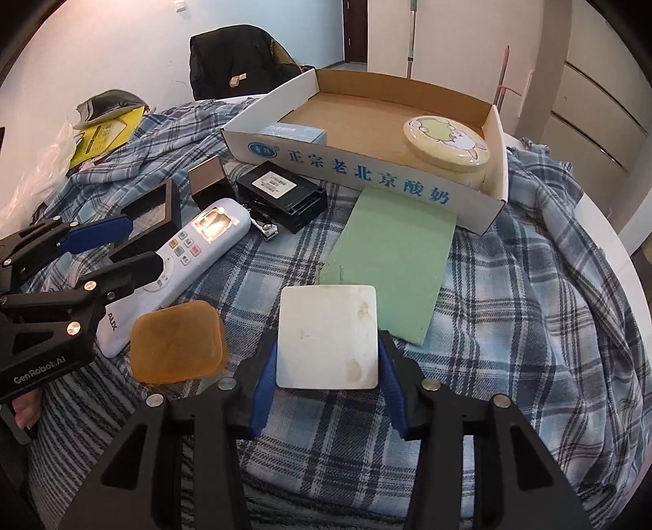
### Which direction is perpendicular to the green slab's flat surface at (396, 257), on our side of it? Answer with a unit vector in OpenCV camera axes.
(-0.13, -0.45, -0.88)

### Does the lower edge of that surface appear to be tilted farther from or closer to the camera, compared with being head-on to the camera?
closer

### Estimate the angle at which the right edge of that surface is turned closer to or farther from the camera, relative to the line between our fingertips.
8° closer

